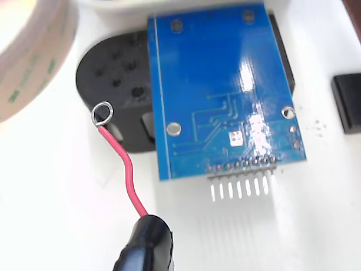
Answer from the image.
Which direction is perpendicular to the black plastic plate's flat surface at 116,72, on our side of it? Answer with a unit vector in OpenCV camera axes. x=-0.16, y=-0.44, z=-0.89
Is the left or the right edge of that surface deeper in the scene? The left edge.
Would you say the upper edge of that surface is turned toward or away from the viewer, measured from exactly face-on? Away from the viewer.
